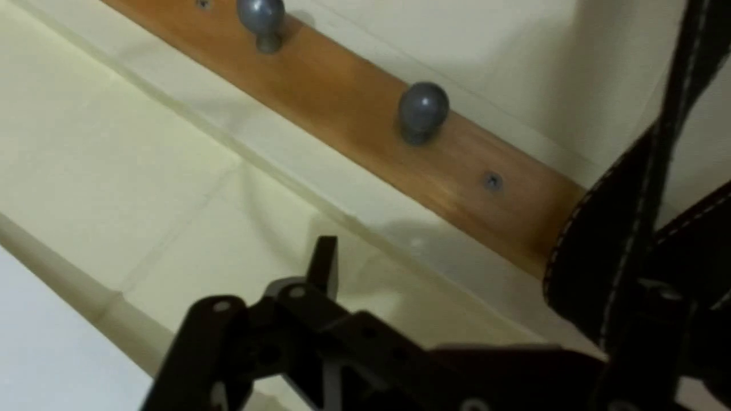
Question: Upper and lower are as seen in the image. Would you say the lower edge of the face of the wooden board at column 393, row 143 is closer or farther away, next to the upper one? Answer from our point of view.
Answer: closer

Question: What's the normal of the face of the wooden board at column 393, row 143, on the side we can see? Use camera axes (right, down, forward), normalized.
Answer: (-0.05, -0.26, -0.97)

